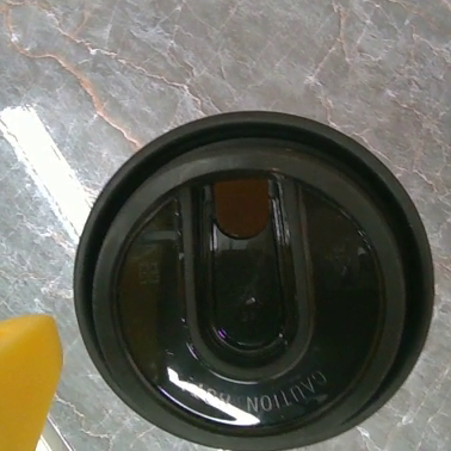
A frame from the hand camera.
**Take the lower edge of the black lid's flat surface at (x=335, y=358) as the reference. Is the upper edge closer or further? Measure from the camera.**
closer

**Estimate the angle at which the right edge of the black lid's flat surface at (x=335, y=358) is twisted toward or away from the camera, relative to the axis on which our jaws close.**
toward the camera by 3 deg

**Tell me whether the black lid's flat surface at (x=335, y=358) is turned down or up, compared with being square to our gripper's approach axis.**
up

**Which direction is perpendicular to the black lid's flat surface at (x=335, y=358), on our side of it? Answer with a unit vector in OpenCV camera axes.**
[-0.14, 0.08, -0.99]

